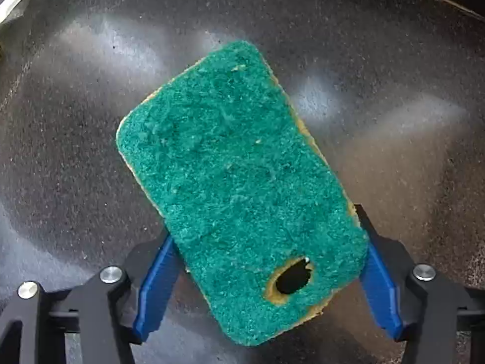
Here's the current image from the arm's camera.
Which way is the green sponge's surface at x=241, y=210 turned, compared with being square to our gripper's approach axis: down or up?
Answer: up
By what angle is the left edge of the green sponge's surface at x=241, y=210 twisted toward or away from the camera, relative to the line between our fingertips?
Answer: 0 degrees
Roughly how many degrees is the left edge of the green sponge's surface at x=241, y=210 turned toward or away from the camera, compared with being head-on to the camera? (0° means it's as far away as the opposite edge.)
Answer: away from the camera by 5 degrees
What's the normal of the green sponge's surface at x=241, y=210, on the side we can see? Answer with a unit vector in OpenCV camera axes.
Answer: x=-0.08, y=0.04, z=-1.00
